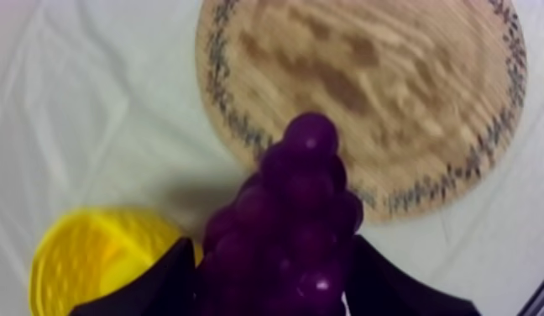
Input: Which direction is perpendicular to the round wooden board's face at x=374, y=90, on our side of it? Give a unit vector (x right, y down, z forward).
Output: [-0.17, 0.11, -0.98]
